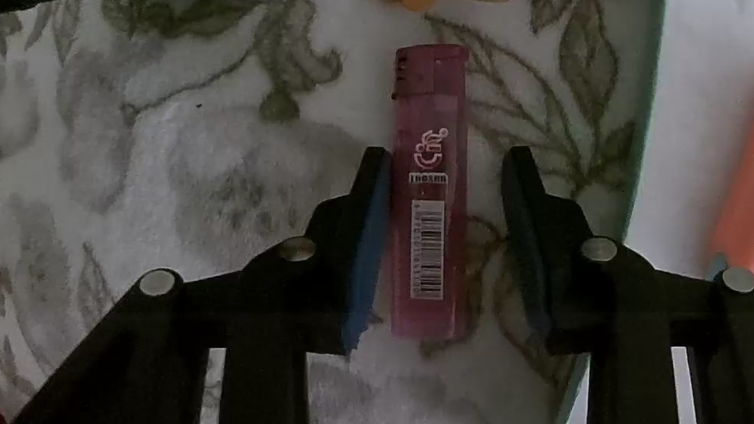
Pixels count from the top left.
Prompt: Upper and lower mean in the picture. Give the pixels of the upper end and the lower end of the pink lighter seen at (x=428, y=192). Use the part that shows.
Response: (x=431, y=44) and (x=426, y=339)

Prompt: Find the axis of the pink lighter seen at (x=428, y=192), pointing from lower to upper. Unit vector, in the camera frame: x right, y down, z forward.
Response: x=0.03, y=-0.99, z=-0.10

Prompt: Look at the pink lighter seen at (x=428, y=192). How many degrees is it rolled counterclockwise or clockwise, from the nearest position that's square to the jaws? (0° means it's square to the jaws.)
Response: Clockwise by 1 deg.

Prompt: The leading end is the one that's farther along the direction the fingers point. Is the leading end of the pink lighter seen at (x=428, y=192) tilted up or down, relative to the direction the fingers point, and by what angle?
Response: Up by 60 deg.

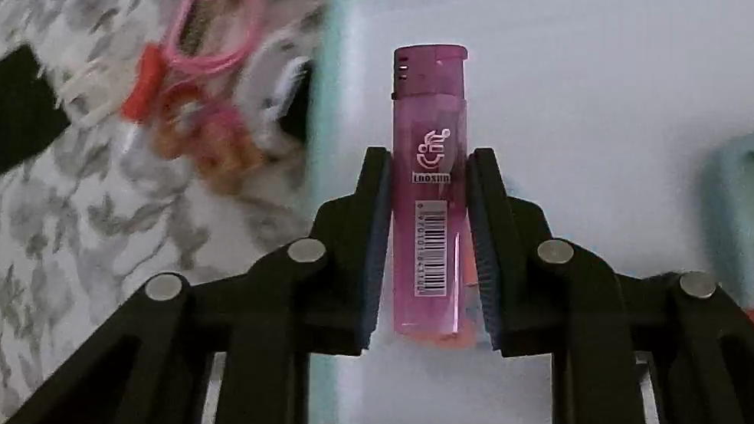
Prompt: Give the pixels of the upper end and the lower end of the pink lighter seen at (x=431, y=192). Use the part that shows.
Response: (x=432, y=44) and (x=429, y=339)

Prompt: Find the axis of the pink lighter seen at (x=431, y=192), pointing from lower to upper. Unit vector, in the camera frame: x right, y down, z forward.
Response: x=0.01, y=-0.98, z=-0.22

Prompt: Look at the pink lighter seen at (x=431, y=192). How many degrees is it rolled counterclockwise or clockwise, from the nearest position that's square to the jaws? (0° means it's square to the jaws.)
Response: 0 deg.

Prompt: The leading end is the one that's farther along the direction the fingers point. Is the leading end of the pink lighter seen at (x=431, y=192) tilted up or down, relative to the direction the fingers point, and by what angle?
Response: Up by 67 deg.

